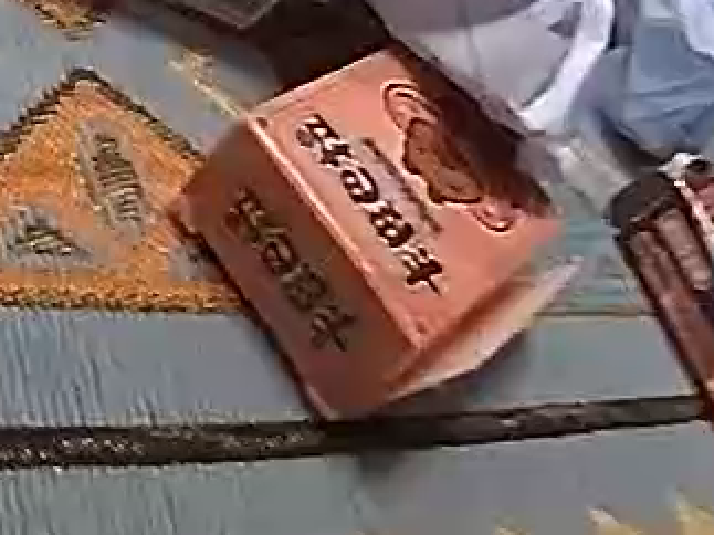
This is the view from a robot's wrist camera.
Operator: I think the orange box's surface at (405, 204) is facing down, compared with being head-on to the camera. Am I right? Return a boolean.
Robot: false
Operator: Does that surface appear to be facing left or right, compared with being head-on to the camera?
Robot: right
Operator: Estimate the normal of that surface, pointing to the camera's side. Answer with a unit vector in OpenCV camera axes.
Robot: x=0.59, y=-0.54, z=-0.59
